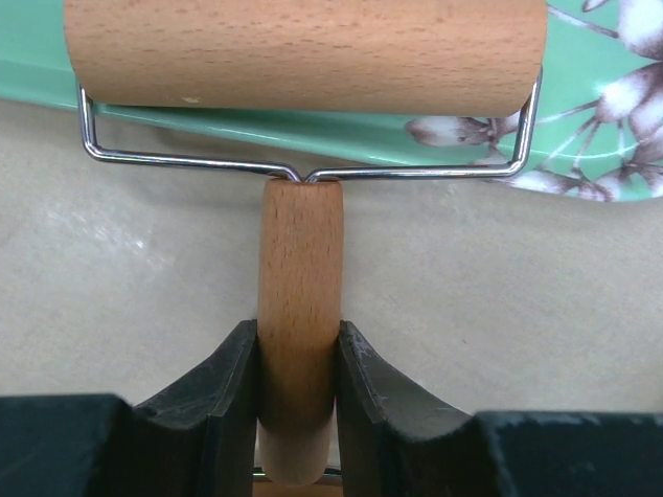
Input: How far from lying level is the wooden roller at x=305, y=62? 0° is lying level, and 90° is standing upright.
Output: 1°
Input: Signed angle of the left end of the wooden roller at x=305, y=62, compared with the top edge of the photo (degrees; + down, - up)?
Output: 1
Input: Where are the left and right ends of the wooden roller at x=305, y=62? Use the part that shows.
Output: x=70, y=66 and x=541, y=61
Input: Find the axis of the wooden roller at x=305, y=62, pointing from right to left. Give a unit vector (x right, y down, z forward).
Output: (-1.00, 0.00, -0.02)
